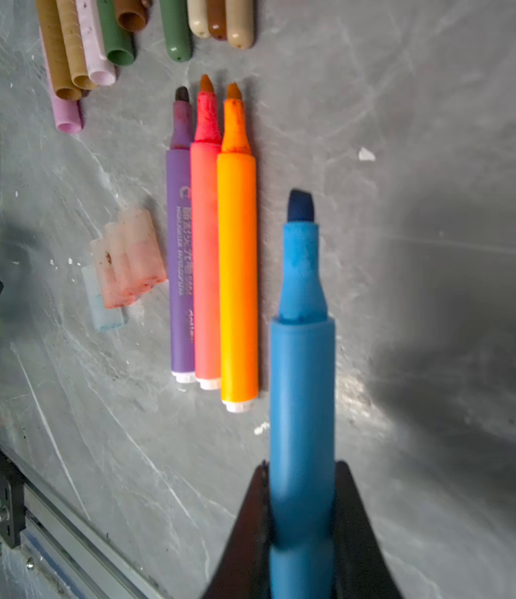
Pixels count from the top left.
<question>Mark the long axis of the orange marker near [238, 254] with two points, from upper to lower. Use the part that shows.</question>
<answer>[234, 83] and [241, 411]</answer>
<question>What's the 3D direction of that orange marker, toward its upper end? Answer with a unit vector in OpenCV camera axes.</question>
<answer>(-0.02, -0.99, -0.15)</answer>
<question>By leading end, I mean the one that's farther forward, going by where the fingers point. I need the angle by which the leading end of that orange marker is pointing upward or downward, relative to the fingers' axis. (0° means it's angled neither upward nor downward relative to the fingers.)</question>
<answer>up by 70 deg</answer>
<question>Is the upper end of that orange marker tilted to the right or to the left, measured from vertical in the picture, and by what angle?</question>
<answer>left by 1 deg</answer>
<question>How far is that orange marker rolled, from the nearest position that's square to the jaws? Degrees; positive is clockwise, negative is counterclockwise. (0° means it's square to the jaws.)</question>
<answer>0</answer>
